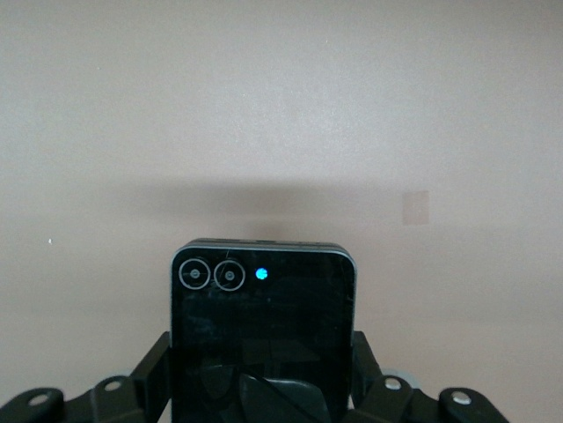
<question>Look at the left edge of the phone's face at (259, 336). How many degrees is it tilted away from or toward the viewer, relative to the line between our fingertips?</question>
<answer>Toward by 2°</answer>
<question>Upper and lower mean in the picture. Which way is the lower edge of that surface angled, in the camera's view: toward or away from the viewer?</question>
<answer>Away</answer>
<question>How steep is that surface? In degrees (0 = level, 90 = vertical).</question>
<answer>5°</answer>
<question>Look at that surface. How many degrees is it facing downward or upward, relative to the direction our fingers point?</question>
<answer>Down by 1°</answer>
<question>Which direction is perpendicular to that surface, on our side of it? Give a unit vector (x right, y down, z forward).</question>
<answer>(0.03, 0.09, -1.00)</answer>
